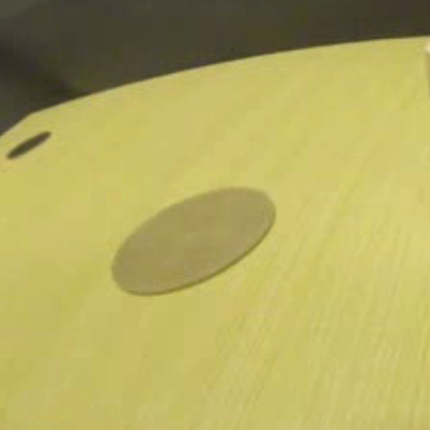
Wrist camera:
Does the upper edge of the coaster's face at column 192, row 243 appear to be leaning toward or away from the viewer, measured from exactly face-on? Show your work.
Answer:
Normal (right, down, forward): [-0.36, -0.80, -0.48]
Result: Away from the viewer.
